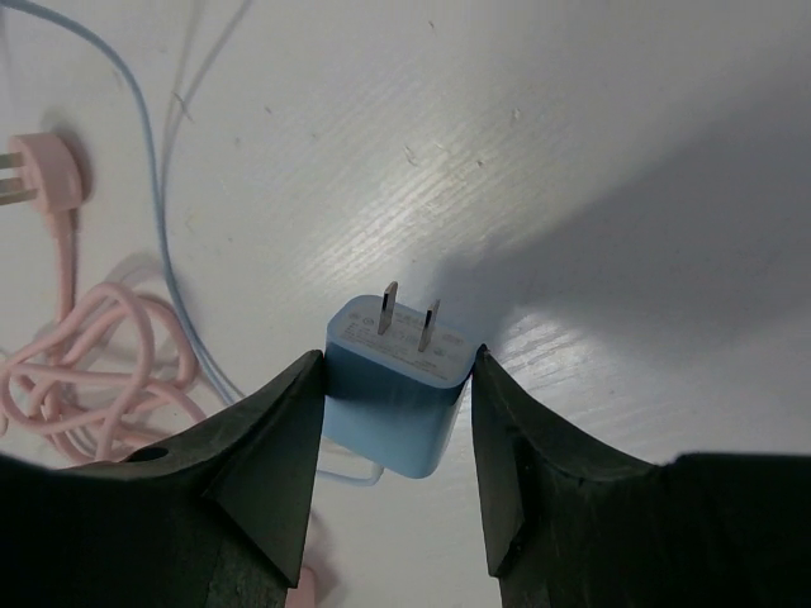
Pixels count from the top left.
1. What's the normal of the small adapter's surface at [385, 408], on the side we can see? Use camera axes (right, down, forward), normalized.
x=-0.33, y=0.51, z=-0.79
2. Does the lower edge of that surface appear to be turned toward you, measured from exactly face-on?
No.
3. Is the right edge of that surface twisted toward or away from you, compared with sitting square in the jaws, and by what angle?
18 degrees toward me.
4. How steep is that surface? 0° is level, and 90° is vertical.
12 degrees.
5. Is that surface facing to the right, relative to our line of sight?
No.
